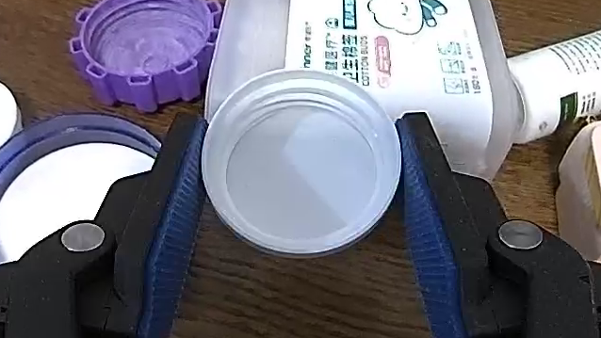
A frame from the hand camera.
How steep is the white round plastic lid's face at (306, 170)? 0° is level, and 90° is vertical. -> 15°
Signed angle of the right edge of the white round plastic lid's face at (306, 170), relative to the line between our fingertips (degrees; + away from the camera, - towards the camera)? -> -3
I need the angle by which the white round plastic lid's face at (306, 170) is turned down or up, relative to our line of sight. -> 18° up
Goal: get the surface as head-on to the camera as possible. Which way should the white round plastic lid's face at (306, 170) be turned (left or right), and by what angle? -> turn it 2° right
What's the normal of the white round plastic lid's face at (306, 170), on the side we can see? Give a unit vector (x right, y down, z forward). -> [-0.05, -0.31, -0.95]
